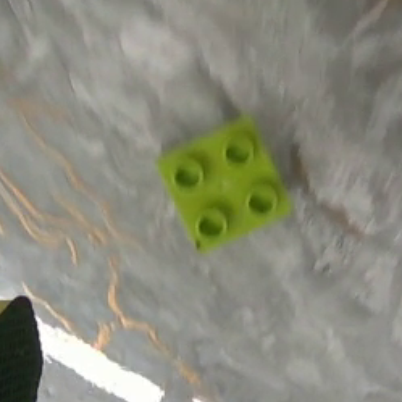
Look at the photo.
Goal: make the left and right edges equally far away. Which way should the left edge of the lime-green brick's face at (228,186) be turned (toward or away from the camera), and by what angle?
Turn it toward the camera by 1°.

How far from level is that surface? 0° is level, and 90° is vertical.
5°.

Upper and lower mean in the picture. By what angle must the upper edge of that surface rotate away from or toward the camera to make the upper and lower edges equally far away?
Turn it away from the camera by 8°.

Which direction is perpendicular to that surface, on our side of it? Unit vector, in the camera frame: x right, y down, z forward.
[-0.06, 0.15, -0.99]

